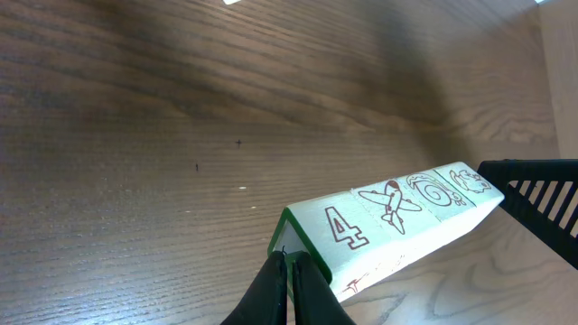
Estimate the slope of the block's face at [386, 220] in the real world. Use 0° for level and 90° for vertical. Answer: 42 degrees
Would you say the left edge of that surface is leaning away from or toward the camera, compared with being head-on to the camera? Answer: Toward
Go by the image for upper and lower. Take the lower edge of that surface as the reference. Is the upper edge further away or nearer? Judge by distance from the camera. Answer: Further away
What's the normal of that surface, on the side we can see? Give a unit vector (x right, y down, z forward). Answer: x=0.28, y=-0.73, z=-0.62
